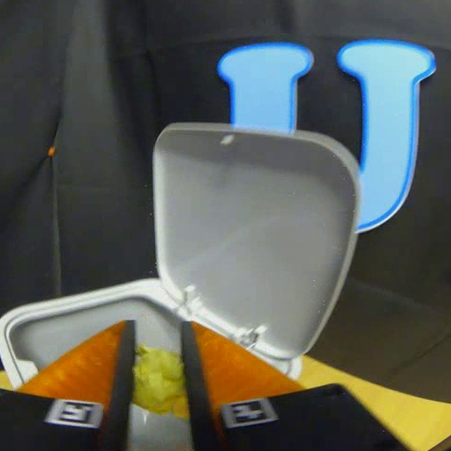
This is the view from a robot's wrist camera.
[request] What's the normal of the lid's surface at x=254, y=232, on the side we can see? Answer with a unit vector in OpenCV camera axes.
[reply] (-0.68, 0.25, -0.69)
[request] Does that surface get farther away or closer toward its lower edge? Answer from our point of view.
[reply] farther away
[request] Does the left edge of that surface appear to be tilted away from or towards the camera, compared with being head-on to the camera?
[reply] away from the camera
